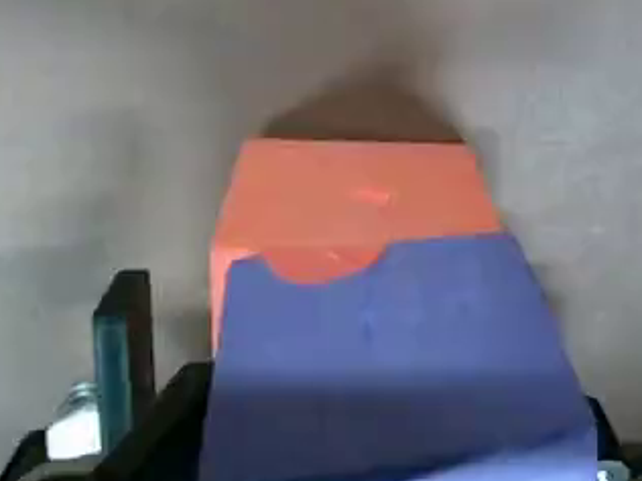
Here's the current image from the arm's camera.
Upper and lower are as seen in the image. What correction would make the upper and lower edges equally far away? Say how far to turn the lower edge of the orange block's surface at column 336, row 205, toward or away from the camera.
turn it 66° away from the camera
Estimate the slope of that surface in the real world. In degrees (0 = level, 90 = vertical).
88°
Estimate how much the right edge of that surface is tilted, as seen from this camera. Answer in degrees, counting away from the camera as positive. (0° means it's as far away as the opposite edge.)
2
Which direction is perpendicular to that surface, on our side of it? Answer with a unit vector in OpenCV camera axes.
x=0.01, y=-0.90, z=-0.45
